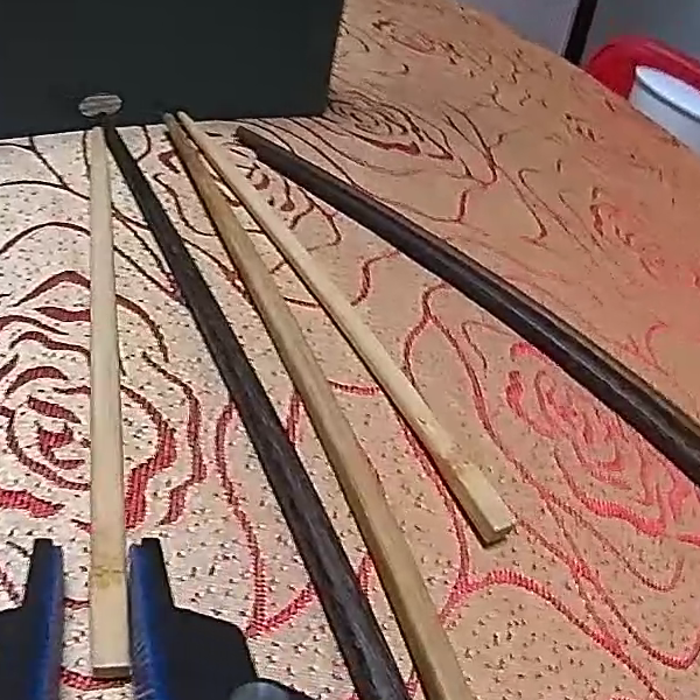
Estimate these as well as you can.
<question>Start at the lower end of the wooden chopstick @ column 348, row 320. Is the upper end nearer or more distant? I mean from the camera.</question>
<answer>More distant</answer>
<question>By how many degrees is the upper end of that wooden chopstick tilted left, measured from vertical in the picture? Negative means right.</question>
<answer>37</answer>
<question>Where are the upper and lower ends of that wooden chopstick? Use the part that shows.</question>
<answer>column 176, row 115 and column 501, row 539</answer>
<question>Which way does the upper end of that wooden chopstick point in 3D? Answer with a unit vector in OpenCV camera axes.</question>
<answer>(-0.49, -0.66, 0.57)</answer>
